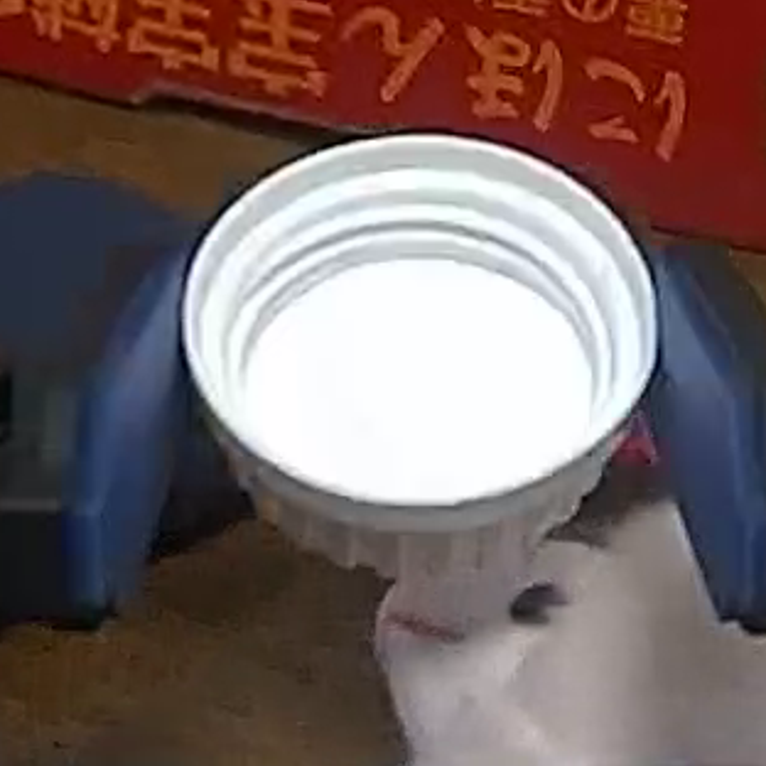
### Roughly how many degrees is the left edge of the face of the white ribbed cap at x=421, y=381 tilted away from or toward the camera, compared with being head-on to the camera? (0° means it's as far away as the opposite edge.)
6° toward the camera

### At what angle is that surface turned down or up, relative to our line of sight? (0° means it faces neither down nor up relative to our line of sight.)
40° up

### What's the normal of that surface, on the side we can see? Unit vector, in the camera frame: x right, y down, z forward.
[0.06, -0.65, -0.76]

